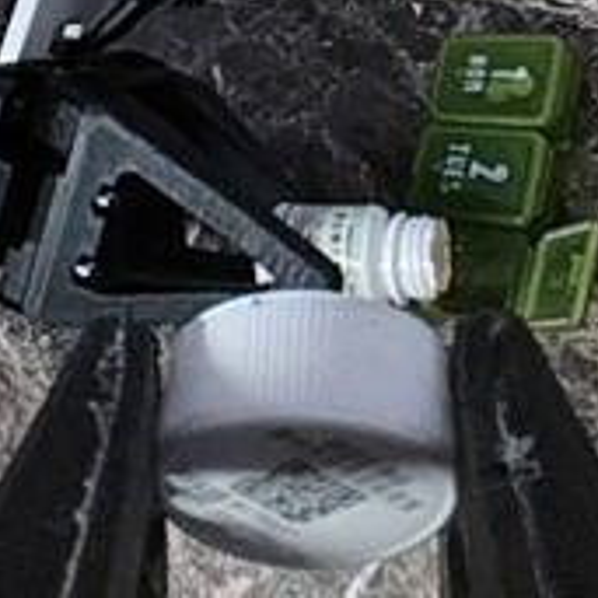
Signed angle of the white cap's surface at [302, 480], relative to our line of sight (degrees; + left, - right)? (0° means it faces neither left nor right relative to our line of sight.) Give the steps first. Normal (right, down, forward): x=-0.03, y=0.73, z=-0.68
Result: 3
